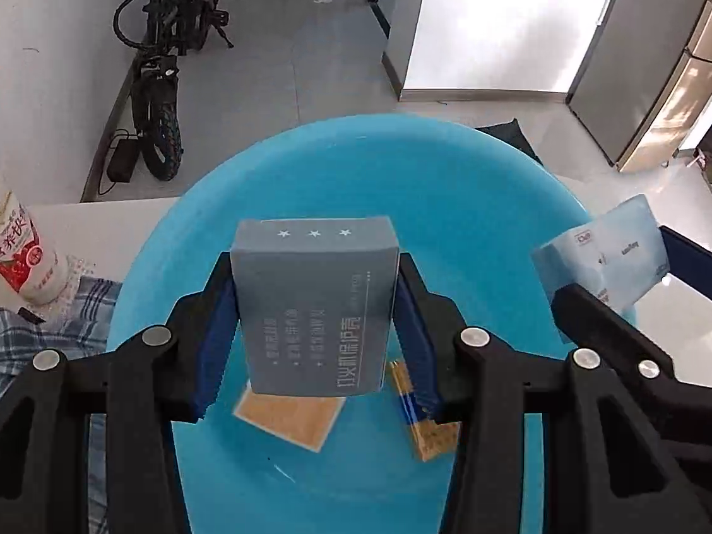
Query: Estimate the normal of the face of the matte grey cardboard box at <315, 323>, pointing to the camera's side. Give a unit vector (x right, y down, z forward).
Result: [0.12, 0.50, -0.85]
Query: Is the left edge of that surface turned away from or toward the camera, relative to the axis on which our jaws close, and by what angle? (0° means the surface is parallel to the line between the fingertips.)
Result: toward by 1 degree
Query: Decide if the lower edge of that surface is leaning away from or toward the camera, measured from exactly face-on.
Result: away
